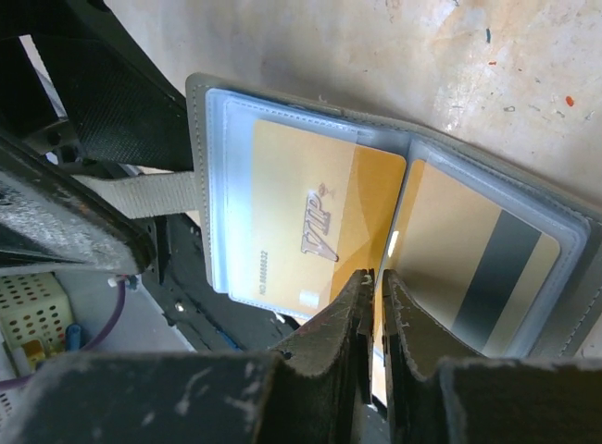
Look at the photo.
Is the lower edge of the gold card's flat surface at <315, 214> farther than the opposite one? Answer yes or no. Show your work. Normal (right, down, forward): (-0.40, 0.48, -0.78)
Result: Yes.
